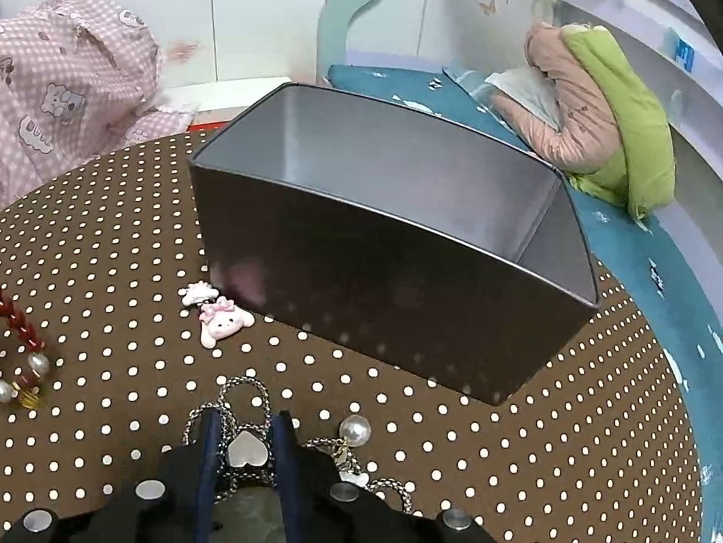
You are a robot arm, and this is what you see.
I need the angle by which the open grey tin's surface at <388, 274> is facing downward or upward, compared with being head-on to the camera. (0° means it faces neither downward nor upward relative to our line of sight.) Down by 43 deg
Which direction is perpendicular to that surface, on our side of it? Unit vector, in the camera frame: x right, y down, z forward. x=-0.27, y=0.66, z=-0.70
